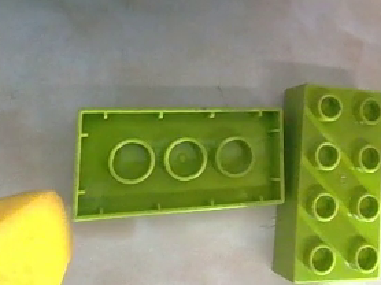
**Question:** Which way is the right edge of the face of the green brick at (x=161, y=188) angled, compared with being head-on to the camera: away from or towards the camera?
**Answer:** away from the camera

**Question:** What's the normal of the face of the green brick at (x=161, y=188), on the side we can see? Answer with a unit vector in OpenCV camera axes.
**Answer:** (0.20, 0.01, -0.98)

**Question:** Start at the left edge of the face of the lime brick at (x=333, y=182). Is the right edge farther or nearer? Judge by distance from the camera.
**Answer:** farther

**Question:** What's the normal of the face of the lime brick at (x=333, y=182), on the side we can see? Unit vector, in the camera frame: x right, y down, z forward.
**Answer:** (0.21, -0.02, -0.98)

